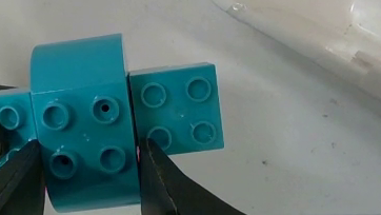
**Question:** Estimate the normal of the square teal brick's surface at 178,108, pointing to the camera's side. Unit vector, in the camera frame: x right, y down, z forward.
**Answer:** (0.17, 0.16, -0.97)

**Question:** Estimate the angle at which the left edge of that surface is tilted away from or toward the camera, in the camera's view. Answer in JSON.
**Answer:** {"direction": "toward", "degrees": 8}

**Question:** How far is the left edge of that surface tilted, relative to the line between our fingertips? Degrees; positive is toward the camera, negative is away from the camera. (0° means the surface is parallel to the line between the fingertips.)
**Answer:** -1

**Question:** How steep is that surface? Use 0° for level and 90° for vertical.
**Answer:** 50°

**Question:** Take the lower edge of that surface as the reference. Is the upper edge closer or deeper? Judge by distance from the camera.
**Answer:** Closer

